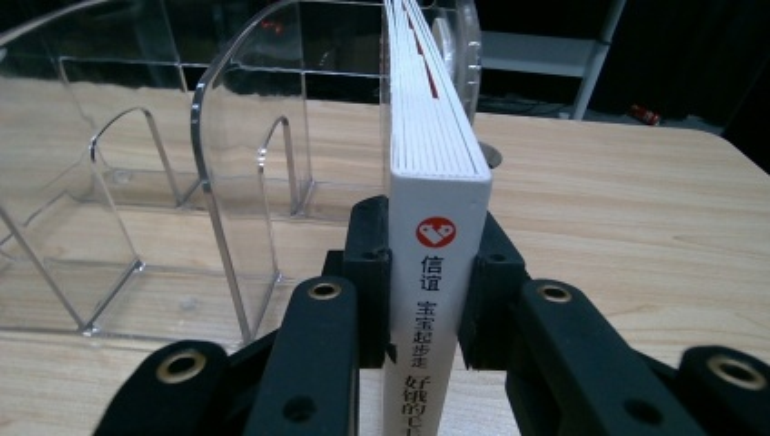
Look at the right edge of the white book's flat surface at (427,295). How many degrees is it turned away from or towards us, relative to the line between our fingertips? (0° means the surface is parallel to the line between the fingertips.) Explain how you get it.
Normal (right, down, forward): (0.01, 0.48, -0.88)
Line between the fingertips: (1.00, 0.01, 0.01)
Result: 0 degrees

